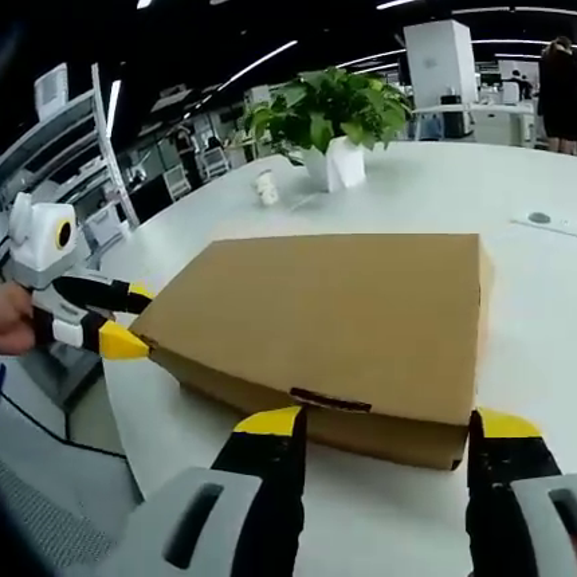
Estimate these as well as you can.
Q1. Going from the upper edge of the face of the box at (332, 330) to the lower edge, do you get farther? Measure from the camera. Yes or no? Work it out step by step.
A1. Normal (right, down, forward): [-0.36, -0.77, -0.52]
Result: no

